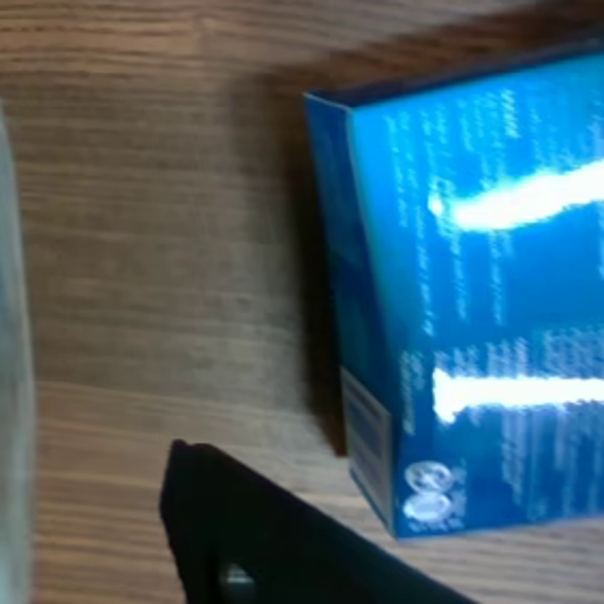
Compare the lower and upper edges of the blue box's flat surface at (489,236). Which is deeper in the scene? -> Lower
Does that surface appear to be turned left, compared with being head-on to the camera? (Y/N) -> N
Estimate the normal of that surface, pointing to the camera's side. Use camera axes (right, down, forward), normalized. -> [0.30, 0.38, -0.88]
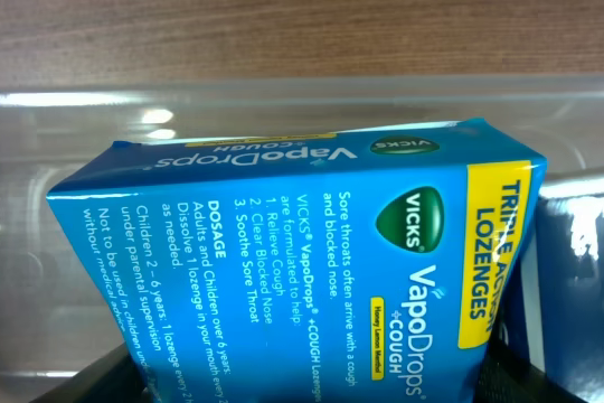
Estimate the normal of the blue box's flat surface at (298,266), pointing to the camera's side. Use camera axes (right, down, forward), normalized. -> [-0.06, 0.41, -0.91]
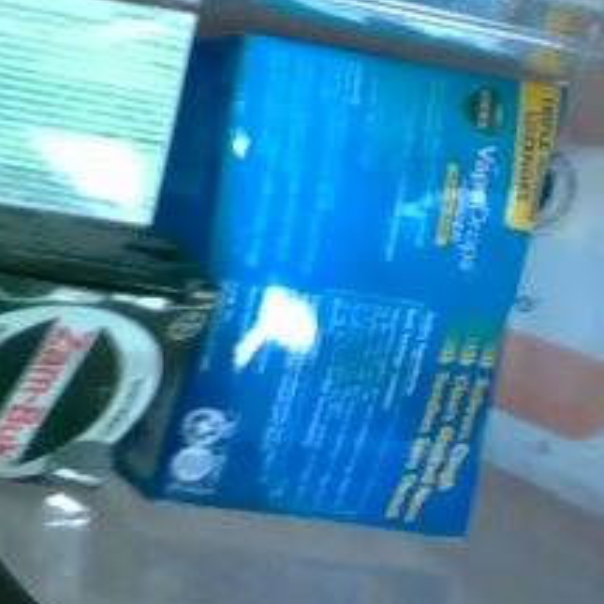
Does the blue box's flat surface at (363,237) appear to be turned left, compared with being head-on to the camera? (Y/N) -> N
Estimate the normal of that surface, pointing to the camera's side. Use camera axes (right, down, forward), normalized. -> [0.57, 0.21, -0.80]
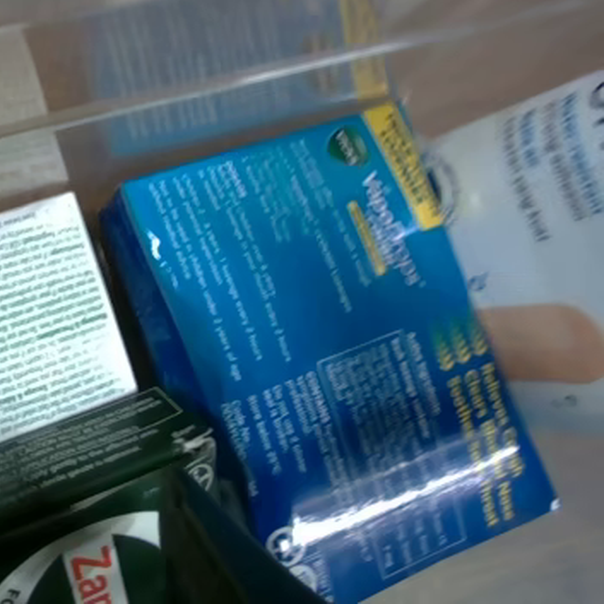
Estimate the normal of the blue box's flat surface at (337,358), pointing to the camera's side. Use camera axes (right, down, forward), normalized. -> [0.54, -0.11, -0.83]
